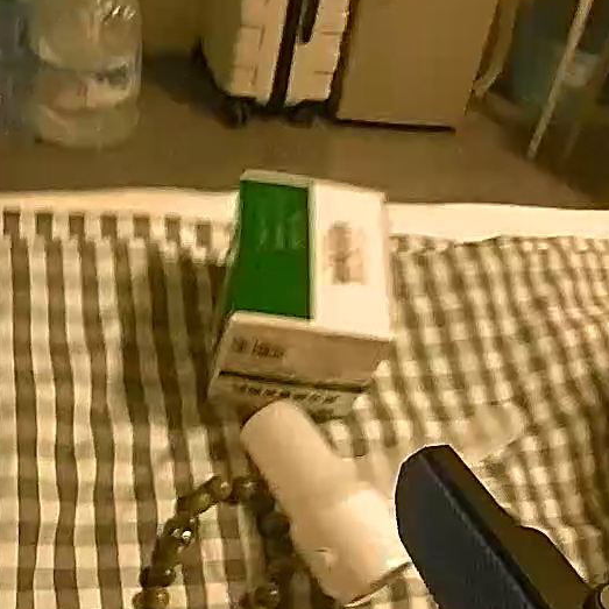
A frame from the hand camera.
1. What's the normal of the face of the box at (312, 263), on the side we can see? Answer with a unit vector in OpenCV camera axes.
x=0.26, y=-0.54, z=-0.80
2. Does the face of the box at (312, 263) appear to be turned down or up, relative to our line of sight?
up
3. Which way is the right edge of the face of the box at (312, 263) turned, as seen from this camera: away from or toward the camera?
away from the camera
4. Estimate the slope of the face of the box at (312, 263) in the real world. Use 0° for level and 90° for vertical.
9°
